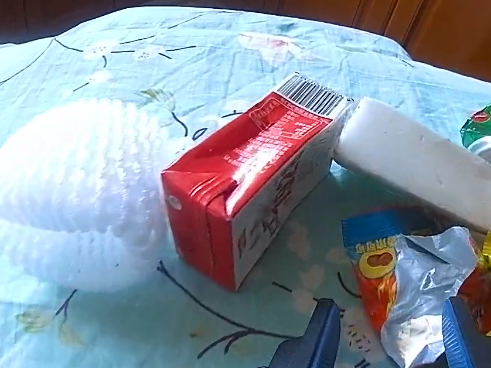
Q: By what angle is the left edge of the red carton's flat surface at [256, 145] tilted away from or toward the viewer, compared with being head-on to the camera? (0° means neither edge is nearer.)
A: Toward by 6°
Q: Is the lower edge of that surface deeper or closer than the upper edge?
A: Closer
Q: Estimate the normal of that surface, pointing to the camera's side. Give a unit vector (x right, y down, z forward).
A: [0.03, -0.64, -0.76]
